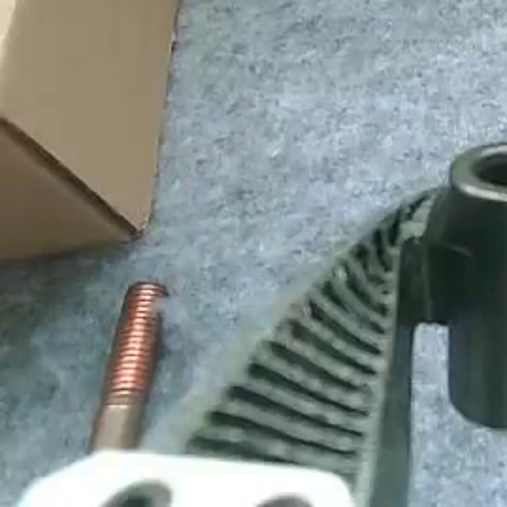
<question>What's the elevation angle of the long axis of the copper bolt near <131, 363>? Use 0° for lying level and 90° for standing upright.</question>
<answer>3 degrees</answer>
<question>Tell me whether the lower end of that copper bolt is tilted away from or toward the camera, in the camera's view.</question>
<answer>toward the camera</answer>
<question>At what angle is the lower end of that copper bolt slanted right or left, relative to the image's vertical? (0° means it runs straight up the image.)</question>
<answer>11 degrees left</answer>
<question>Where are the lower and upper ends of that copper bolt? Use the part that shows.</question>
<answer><114, 450> and <148, 282></answer>
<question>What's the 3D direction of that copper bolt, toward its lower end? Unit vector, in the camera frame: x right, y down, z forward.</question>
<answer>x=-0.08, y=0.89, z=-0.45</answer>
